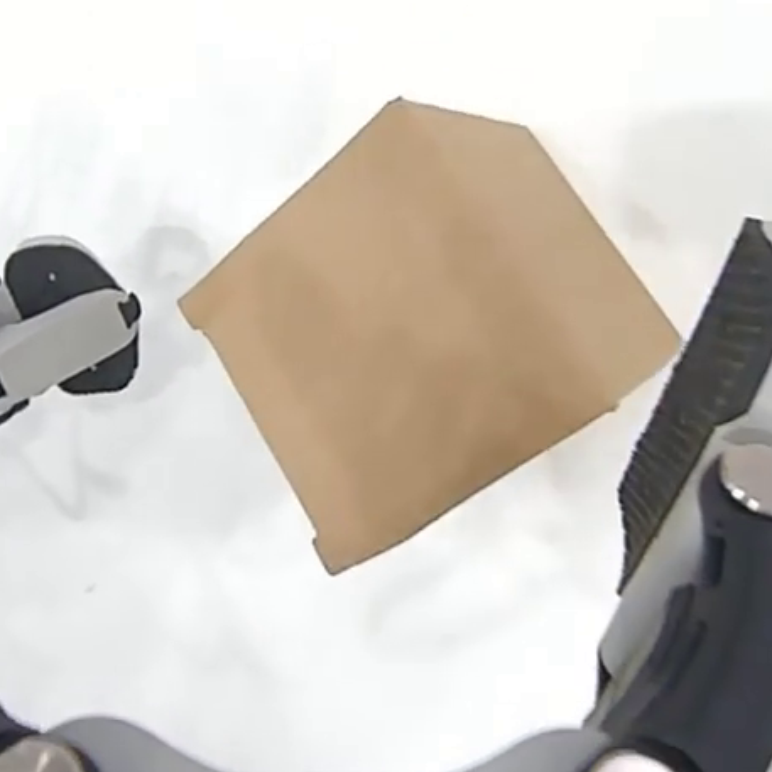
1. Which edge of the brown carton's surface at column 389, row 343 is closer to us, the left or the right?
Right
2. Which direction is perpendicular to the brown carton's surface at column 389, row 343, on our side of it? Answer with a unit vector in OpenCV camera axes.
x=-0.51, y=0.14, z=-0.85
